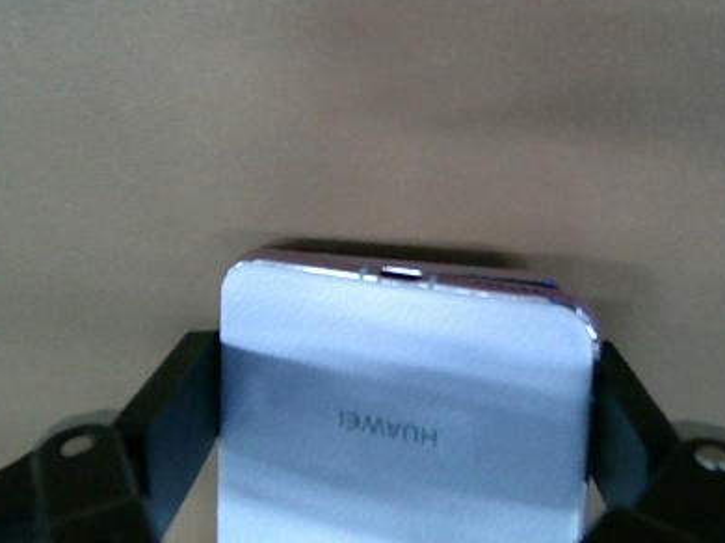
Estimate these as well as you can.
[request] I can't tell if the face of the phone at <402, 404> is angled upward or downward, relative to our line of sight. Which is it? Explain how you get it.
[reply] Normal (right, down, forward): x=-0.29, y=0.29, z=-0.91
Result: Down
